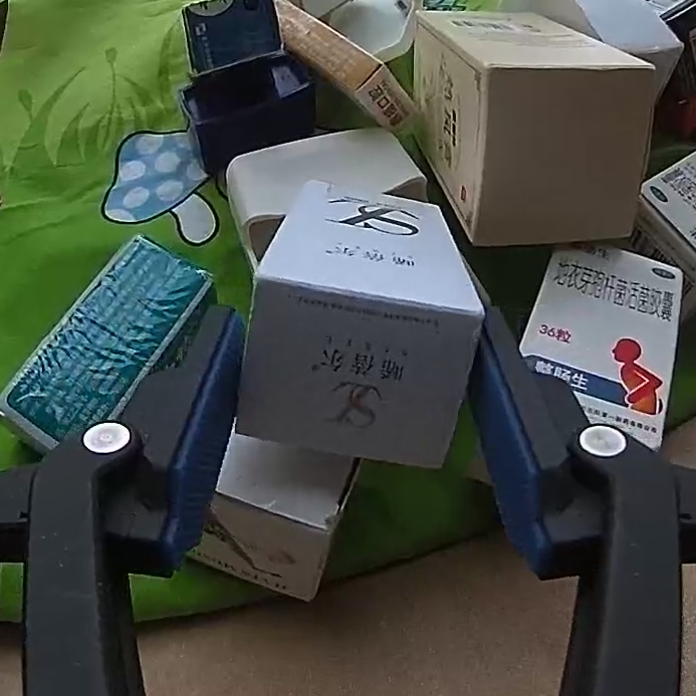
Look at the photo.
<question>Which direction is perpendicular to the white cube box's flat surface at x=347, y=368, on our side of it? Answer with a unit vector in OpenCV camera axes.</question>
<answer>(-0.11, 0.38, -0.92)</answer>
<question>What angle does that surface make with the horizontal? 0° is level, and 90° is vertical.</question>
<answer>48°</answer>
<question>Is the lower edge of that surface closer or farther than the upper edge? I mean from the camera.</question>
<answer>farther</answer>
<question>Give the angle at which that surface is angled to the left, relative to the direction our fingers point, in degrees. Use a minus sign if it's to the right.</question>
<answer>7</answer>
